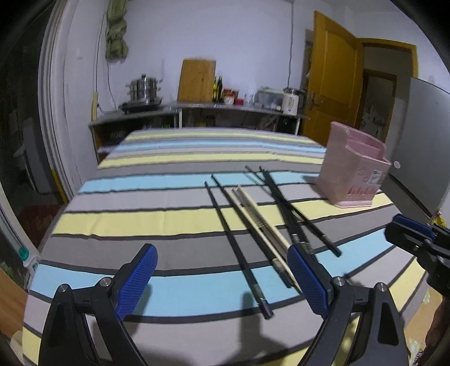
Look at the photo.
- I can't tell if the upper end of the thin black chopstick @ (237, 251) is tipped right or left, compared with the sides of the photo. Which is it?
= Left.
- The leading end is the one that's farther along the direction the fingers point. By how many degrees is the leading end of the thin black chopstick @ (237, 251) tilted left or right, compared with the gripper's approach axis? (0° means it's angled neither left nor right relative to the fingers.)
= 19° left.
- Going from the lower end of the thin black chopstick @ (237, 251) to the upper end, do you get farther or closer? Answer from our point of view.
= Farther.
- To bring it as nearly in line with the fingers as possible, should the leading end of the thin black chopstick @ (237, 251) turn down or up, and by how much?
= Turn it 22° down.
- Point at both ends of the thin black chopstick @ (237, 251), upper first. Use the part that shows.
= (205, 181) and (270, 318)
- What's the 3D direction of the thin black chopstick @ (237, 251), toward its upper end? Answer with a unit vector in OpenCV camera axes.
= [-0.32, -0.52, 0.79]
